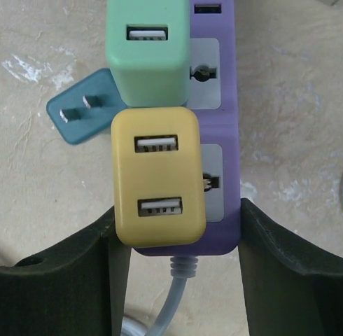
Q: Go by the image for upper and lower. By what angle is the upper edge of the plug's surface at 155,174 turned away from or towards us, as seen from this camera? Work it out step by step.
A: Normal (right, down, forward): [0.04, -0.07, -1.00]
Result: 3° away from us.
